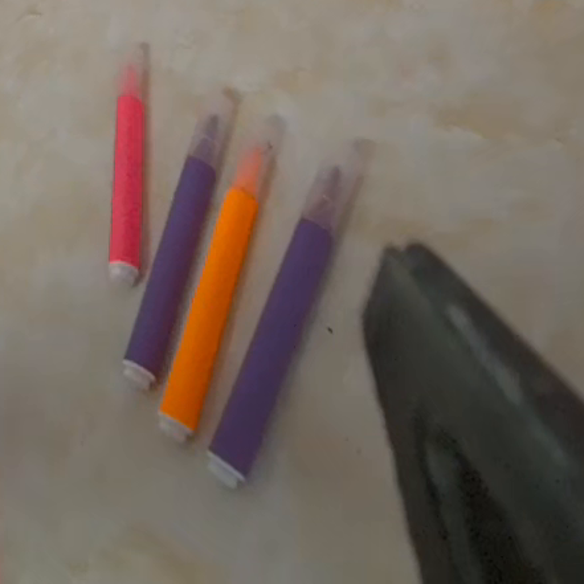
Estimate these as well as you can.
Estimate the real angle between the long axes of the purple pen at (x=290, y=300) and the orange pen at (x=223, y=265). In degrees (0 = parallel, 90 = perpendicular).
8°

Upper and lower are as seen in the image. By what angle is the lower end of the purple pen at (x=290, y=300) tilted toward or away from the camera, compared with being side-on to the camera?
14° toward the camera

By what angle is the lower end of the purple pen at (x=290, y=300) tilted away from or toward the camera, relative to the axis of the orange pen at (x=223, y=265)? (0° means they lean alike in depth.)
4° away from the camera

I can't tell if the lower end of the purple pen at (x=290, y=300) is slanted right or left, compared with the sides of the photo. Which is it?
Left

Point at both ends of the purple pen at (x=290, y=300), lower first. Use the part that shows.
(x=221, y=482) and (x=352, y=136)

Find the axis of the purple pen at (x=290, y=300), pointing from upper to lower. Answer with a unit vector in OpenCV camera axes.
(-0.43, 0.87, -0.25)

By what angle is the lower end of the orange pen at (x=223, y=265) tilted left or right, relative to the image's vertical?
17° left

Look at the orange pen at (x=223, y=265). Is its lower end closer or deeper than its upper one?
Closer

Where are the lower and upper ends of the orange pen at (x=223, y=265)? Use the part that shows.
(x=171, y=436) and (x=269, y=112)

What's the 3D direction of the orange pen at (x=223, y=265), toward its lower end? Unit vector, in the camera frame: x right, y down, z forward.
(-0.32, 0.89, -0.32)

